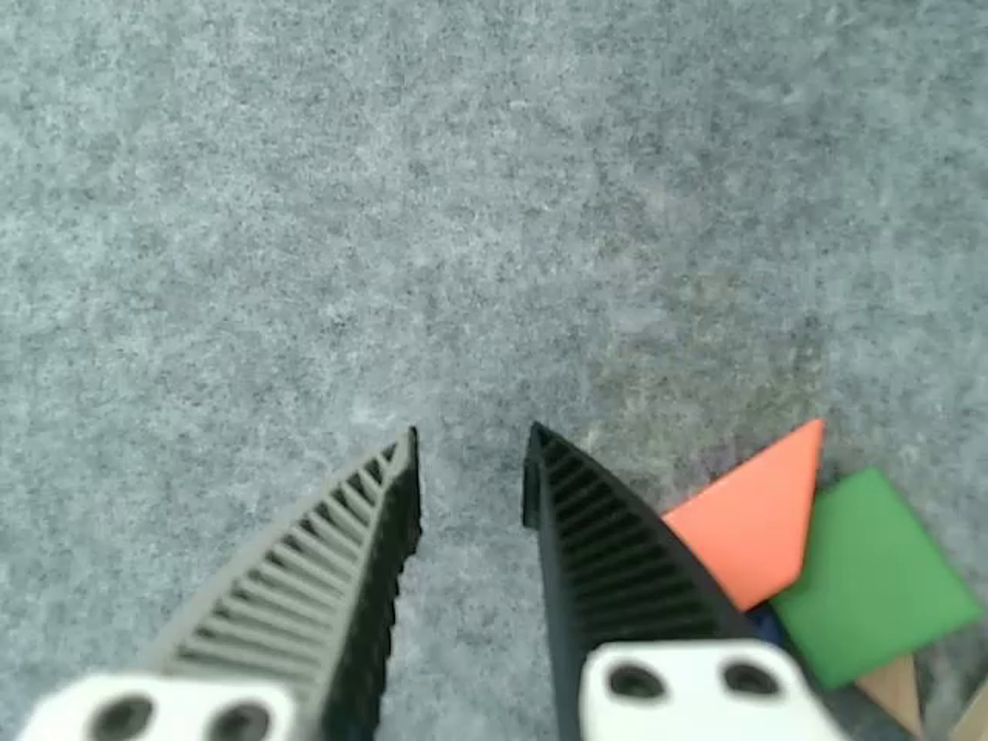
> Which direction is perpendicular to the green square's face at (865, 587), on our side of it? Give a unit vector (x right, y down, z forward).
x=-0.32, y=-0.30, z=-0.90
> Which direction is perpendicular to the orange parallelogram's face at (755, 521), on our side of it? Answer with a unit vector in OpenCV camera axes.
x=-0.41, y=-0.30, z=-0.86
